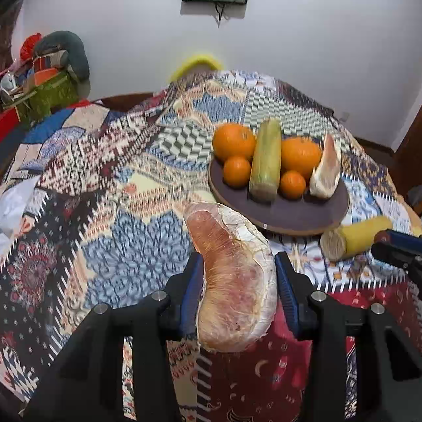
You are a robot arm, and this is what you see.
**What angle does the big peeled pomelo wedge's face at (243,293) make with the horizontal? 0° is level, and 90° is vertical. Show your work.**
Normal (right, down, forward): [-0.23, -0.55, -0.81]
Up: [0.08, -0.65, -0.76]
Result: 19°

